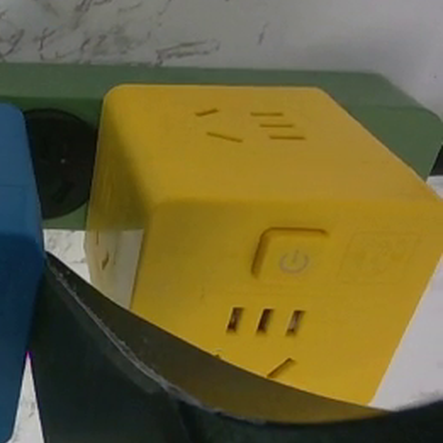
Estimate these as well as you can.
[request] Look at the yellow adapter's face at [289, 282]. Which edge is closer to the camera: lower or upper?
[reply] The upper edge
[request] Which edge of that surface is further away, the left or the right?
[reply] The right edge
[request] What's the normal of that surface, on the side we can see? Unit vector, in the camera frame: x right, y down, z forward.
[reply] [0.28, 0.54, -0.79]
